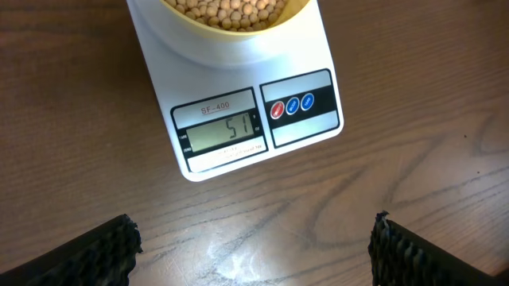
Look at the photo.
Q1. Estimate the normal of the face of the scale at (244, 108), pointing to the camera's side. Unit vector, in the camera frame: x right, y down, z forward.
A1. [0.28, 0.11, -0.95]

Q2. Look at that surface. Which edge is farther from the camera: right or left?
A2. Right.

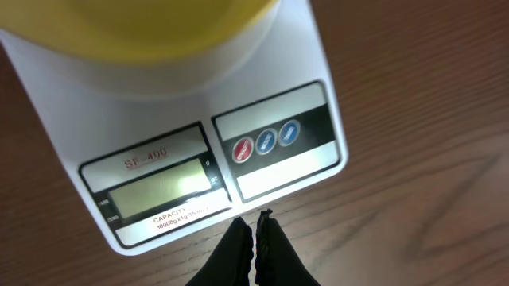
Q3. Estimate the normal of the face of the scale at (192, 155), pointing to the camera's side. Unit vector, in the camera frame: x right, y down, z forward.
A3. [0.20, 0.20, -0.96]

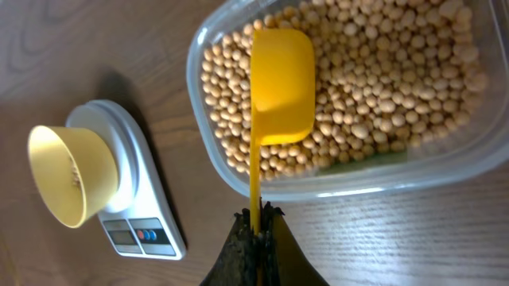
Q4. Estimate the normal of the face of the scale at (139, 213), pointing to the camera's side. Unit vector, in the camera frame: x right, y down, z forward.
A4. [-0.46, 0.34, -0.82]

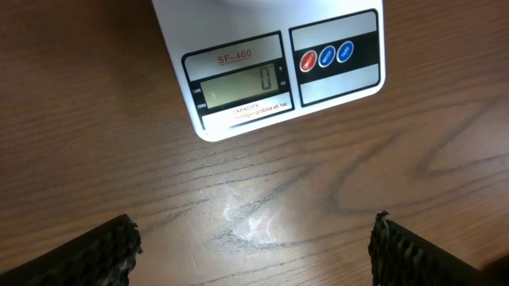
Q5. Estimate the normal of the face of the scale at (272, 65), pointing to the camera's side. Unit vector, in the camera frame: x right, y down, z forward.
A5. [0.22, 0.31, -0.92]

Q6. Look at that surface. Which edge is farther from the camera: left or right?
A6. Right.

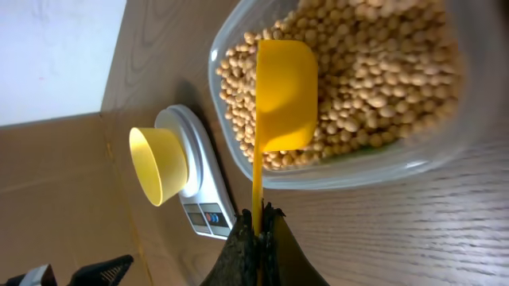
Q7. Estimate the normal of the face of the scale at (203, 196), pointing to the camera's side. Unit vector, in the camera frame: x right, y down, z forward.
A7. [-0.71, 0.35, -0.61]

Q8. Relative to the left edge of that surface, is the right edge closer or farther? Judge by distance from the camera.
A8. Closer.

